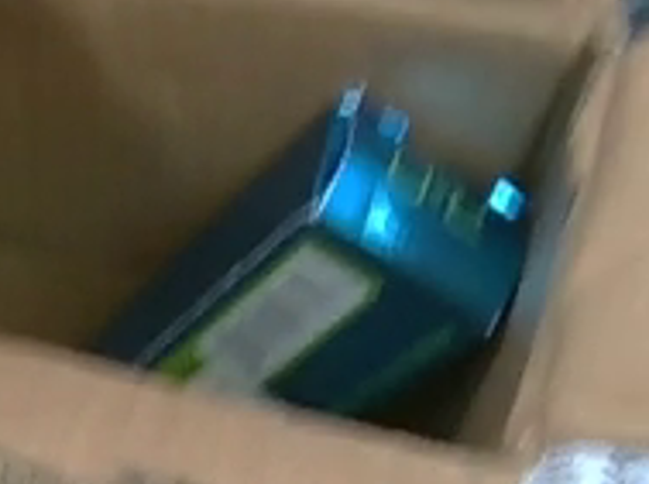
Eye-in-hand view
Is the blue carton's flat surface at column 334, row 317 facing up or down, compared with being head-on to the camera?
Down
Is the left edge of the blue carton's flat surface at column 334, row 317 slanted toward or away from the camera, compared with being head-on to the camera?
Away from the camera
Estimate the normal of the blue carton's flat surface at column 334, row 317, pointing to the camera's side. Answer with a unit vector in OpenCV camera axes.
[-0.19, 0.71, -0.68]
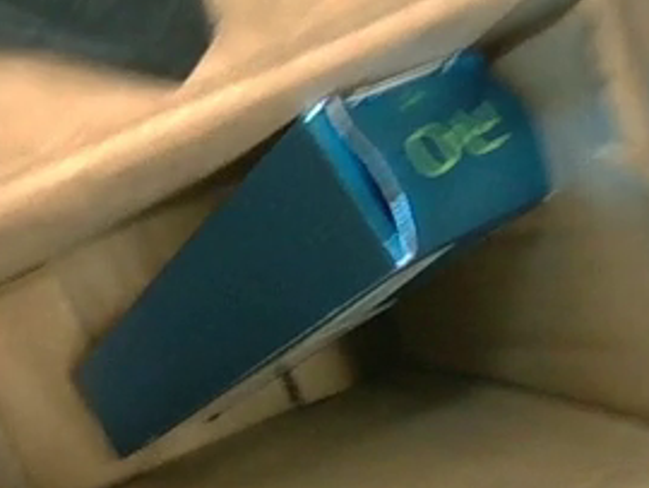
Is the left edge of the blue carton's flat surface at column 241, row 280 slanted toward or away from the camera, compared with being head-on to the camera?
Away from the camera
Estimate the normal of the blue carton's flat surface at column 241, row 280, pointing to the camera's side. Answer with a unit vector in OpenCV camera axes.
[-0.70, 0.37, -0.61]
